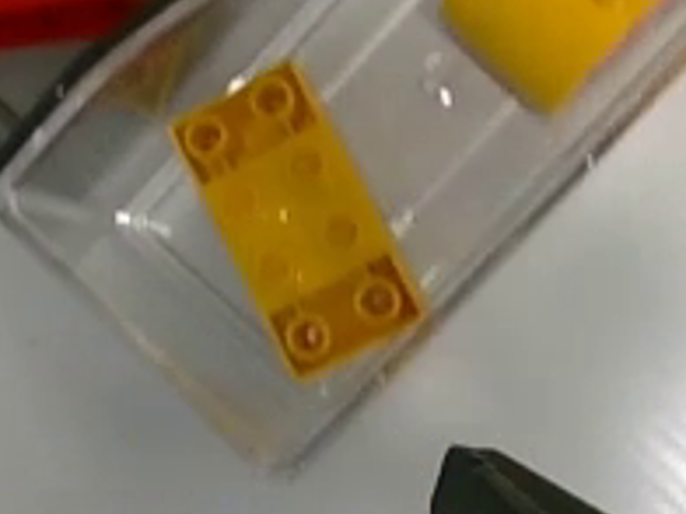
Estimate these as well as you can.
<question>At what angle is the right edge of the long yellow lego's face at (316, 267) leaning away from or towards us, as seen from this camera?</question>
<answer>Towards by 5°.</answer>
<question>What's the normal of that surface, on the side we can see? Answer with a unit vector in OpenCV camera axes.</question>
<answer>(-0.07, -0.06, -1.00)</answer>
